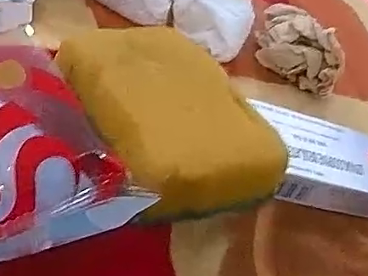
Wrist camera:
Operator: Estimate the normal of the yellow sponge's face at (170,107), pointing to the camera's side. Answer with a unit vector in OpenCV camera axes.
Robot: x=0.27, y=-0.75, z=-0.61
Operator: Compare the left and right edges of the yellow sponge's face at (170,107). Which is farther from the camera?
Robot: the right edge
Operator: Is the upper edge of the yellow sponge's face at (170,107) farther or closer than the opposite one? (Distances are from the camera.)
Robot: farther
